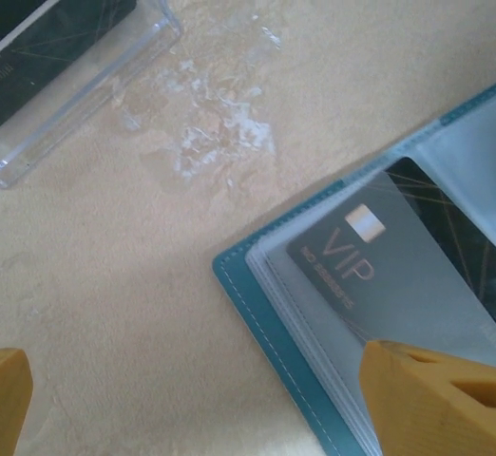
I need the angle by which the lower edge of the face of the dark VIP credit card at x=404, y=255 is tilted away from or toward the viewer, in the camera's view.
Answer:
Toward by 7 degrees.
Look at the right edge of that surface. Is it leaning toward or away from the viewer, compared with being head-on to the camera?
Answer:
Away.
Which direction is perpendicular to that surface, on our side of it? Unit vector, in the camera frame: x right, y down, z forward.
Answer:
x=0.07, y=-0.17, z=-0.98
